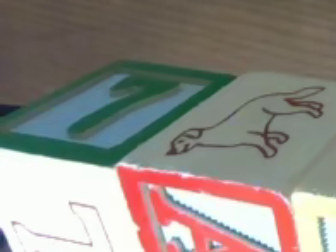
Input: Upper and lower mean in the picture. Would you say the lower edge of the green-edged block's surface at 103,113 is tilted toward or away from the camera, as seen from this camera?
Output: Toward
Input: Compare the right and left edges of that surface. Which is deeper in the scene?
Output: Left
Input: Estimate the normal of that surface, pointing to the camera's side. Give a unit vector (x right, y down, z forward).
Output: [-0.29, -0.83, -0.48]
